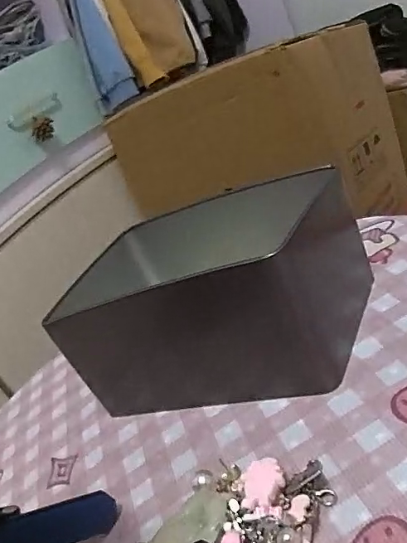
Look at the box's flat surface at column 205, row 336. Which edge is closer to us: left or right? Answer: right
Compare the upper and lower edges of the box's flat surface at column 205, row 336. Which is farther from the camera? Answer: lower
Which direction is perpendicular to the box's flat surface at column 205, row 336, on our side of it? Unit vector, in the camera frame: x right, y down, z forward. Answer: [-0.39, 0.54, -0.75]
